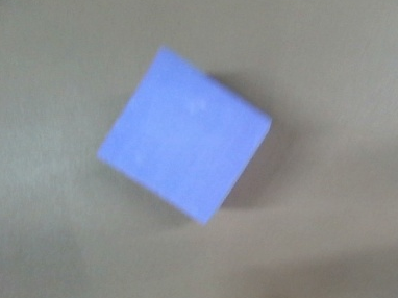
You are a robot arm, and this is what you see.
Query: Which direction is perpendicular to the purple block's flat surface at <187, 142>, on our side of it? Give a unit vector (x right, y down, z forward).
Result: [-0.20, -0.02, -0.98]
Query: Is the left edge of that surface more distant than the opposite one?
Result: yes
